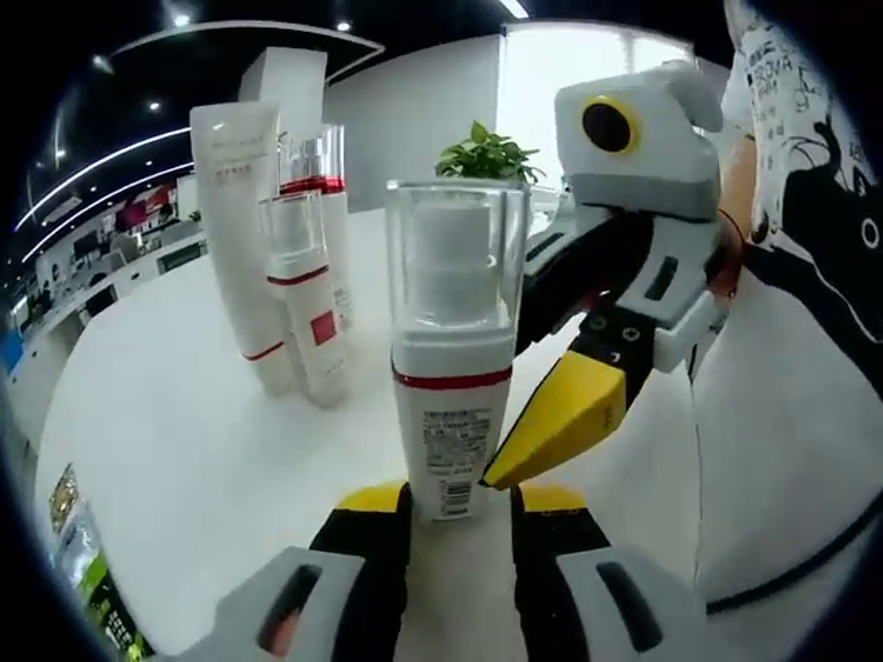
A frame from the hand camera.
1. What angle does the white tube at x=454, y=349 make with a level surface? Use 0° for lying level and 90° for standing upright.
85°.
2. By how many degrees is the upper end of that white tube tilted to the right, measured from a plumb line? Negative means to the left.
2
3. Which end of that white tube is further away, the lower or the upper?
The lower end.
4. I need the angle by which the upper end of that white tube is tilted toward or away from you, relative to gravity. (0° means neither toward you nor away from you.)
Away from me by 5°.
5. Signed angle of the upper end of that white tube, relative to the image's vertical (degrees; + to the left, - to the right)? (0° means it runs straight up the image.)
-5
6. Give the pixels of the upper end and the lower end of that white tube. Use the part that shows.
x=468, y=179 and x=440, y=519
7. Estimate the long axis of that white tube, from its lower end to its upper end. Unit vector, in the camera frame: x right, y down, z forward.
(0.05, -0.90, -0.42)
